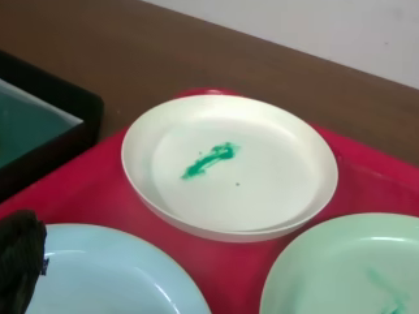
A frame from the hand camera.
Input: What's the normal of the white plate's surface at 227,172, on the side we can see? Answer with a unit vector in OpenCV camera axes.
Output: x=0.10, y=-0.75, z=-0.66
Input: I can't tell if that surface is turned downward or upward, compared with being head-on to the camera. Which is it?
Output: up
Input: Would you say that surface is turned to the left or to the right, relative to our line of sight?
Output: right
